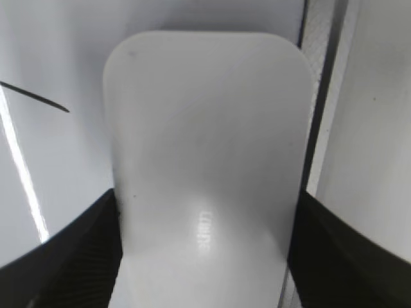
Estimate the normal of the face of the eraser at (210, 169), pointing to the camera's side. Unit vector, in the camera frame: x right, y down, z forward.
[-0.01, 0.36, -0.93]
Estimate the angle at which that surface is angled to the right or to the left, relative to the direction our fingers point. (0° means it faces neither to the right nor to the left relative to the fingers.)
Left by 2°
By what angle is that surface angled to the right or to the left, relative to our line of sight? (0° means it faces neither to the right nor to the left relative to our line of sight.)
Right by 1°
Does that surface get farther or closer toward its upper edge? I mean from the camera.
Closer
